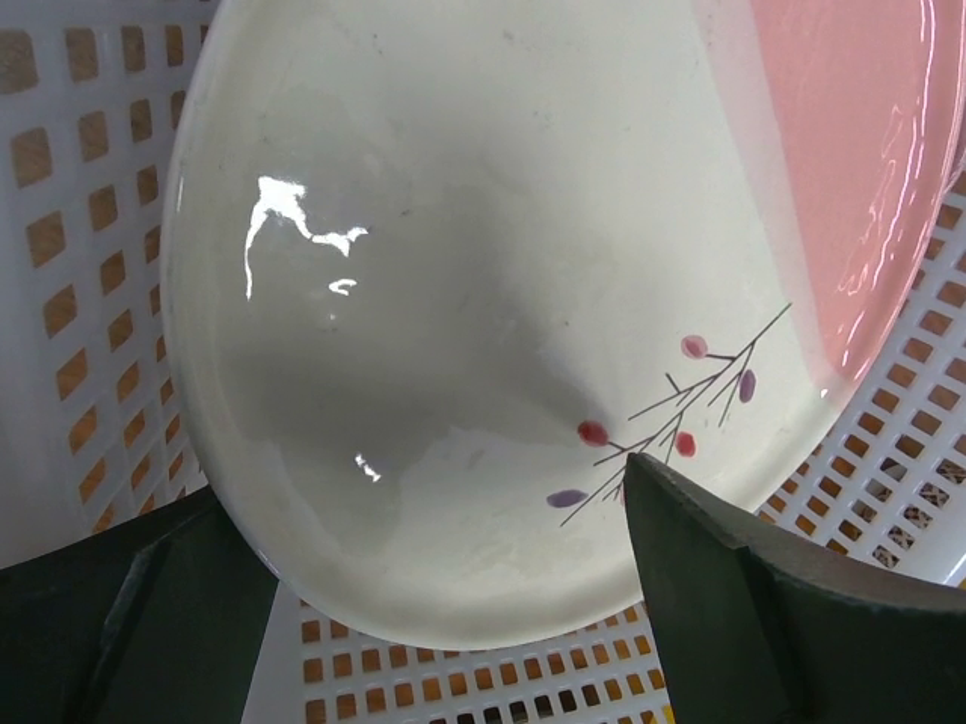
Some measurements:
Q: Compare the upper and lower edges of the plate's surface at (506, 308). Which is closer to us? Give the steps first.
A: Normal (right, down, forward): (0.44, 0.37, -0.82)
Result: Upper.
